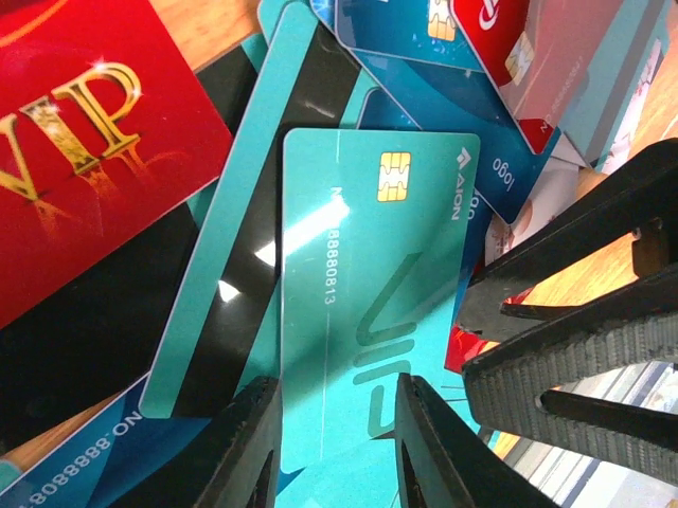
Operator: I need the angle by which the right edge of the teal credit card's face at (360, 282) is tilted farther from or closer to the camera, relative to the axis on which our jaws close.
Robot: farther by 34°
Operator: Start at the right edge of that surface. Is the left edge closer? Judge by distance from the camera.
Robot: yep
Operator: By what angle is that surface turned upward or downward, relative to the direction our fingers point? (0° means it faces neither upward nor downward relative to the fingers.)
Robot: up by 5°
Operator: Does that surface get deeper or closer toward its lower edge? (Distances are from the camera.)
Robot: deeper
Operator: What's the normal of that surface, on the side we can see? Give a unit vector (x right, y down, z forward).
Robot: [0.55, 0.31, -0.78]
